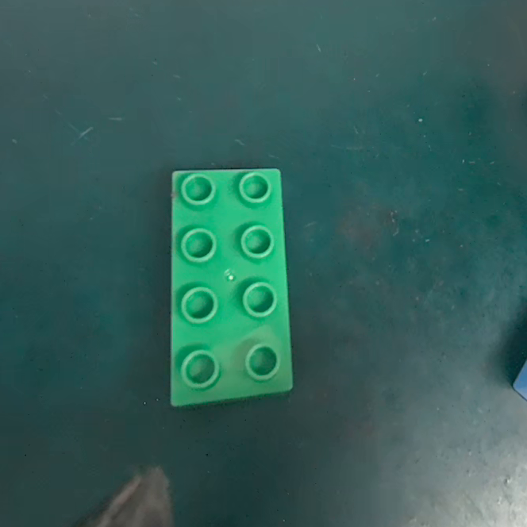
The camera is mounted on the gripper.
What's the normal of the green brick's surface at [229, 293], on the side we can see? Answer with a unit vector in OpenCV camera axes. x=-0.01, y=-0.28, z=-0.96
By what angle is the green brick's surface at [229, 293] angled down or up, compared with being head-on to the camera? 14° up
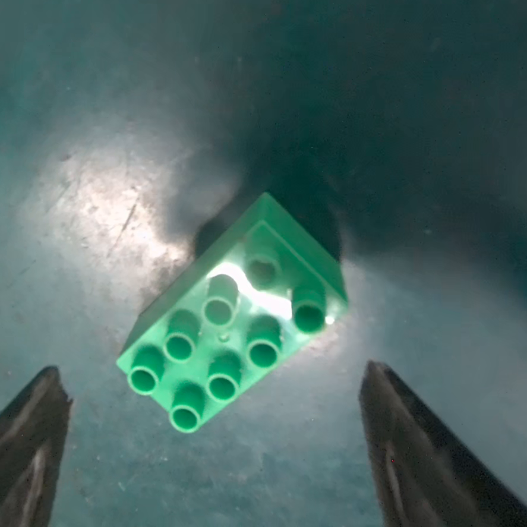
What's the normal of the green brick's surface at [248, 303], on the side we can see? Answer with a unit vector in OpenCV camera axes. x=-0.06, y=0.45, z=-0.89
